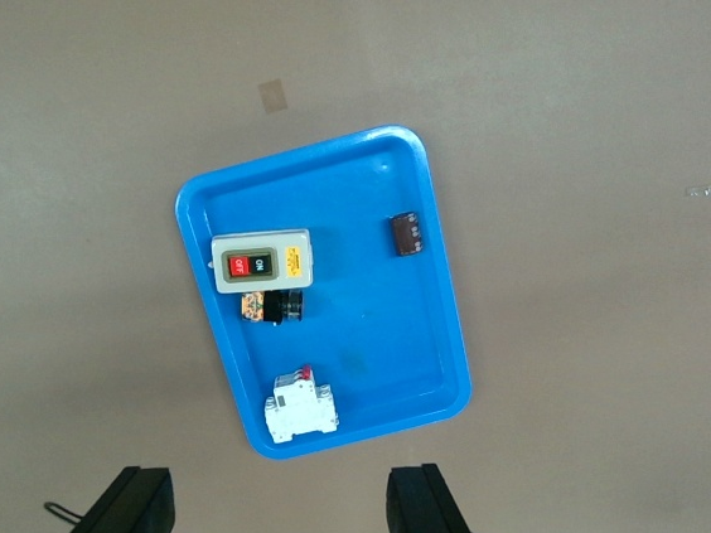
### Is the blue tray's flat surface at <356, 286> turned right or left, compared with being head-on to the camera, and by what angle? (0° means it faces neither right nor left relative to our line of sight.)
6° right

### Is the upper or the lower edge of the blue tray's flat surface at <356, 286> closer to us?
upper

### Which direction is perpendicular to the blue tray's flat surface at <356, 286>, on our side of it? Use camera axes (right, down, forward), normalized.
[0.10, 0.17, -0.98]

